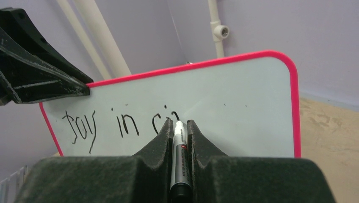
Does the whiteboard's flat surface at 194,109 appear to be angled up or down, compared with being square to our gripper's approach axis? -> up
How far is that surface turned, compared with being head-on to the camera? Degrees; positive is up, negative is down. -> -20
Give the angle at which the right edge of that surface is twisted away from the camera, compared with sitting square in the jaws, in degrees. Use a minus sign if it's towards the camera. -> -20
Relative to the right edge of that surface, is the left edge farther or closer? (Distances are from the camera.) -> farther
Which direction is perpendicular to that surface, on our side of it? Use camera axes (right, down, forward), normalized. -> [-0.35, 0.28, -0.89]
